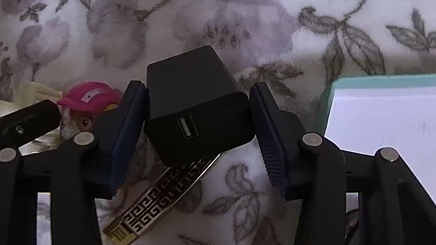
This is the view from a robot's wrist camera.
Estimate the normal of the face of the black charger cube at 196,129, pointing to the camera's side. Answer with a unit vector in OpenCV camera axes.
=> [0.21, 0.57, -0.79]
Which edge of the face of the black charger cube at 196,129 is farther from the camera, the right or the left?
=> Right.
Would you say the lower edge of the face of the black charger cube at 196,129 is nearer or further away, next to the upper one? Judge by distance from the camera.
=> Further away.
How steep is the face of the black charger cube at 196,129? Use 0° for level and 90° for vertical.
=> 47°.
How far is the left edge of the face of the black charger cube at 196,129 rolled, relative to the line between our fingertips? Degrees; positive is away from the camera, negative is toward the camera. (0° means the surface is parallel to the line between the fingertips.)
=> -7
